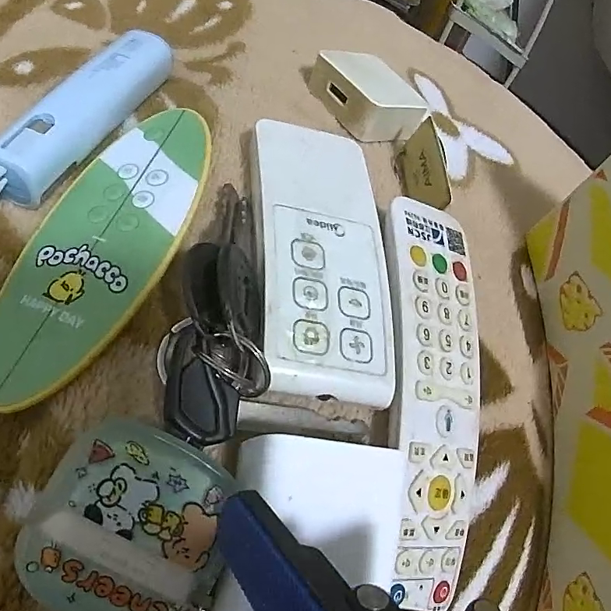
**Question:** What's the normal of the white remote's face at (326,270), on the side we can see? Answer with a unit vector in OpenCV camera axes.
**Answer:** [0.38, -0.41, -0.83]

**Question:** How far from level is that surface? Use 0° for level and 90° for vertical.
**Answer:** 2 degrees.

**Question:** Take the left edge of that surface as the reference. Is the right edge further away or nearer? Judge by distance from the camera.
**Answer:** Further away.

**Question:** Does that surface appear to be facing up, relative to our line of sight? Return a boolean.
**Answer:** True

